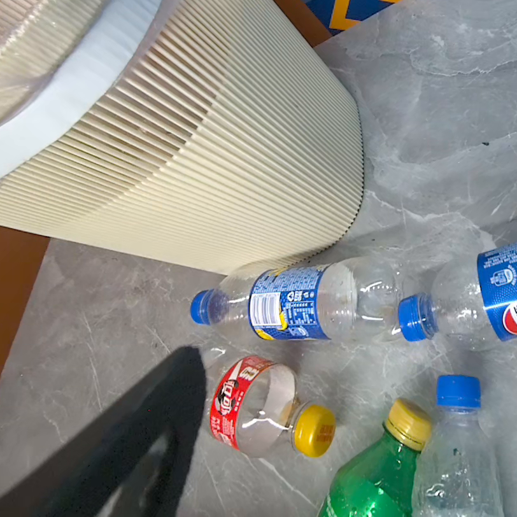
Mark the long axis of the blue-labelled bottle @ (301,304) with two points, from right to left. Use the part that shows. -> (400,303) and (190,305)
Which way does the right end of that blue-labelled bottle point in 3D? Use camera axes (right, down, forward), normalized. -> [0.69, -0.02, -0.73]
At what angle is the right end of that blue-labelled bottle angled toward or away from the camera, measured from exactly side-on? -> Toward the camera by 44 deg.
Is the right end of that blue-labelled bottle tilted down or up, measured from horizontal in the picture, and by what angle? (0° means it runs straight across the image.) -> Up by 1 deg.
